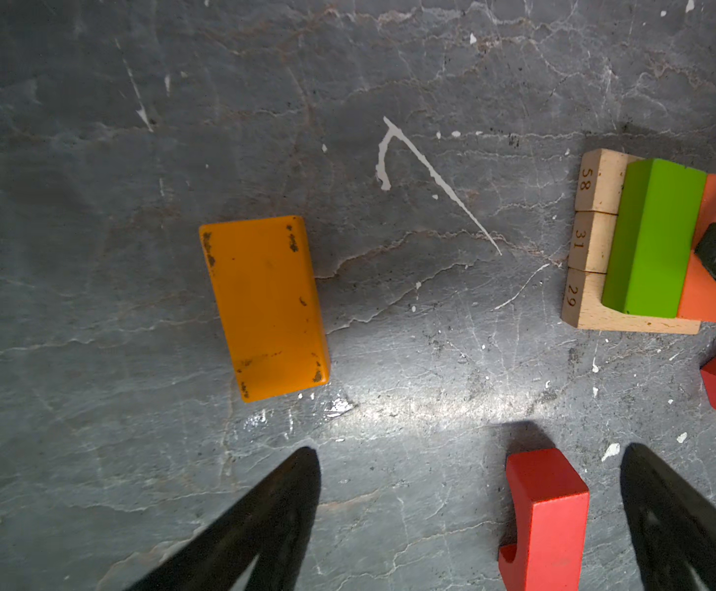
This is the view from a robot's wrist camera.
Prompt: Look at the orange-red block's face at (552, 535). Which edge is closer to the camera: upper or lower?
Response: upper

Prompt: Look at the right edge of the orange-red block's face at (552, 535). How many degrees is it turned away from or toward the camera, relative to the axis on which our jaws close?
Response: away by 16°

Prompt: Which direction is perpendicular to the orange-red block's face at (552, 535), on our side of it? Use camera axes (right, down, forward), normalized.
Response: x=-0.04, y=0.21, z=-0.98

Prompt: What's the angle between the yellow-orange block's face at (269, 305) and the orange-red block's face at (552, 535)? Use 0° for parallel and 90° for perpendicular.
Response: 0°

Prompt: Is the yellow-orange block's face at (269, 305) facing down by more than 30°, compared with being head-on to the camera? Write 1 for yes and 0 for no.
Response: 0

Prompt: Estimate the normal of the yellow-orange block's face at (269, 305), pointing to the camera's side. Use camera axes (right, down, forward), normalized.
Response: x=-0.04, y=0.21, z=-0.98

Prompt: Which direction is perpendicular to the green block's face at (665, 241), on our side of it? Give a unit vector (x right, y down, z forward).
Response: x=-0.07, y=0.20, z=-0.98

